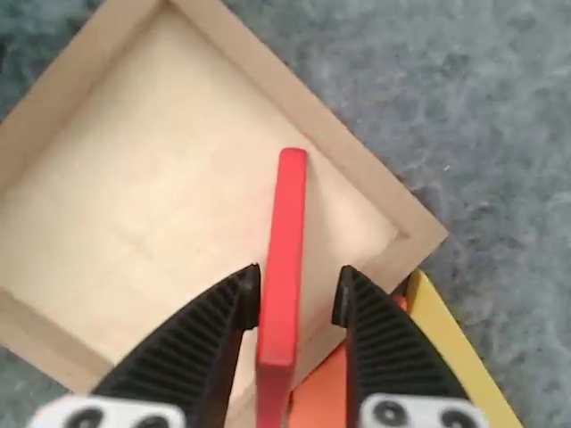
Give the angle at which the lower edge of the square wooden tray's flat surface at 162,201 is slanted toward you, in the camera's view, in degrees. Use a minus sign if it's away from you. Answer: -7
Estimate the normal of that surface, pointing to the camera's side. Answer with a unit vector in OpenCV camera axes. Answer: (0.14, 0.15, -0.98)
